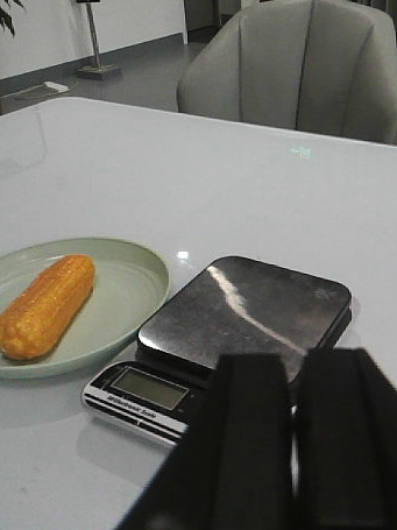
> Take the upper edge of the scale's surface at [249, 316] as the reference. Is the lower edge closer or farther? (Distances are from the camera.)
Closer.
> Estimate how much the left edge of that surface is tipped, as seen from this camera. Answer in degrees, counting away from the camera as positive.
3
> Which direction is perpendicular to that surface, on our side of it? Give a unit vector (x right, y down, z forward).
(-0.08, -0.84, -0.54)
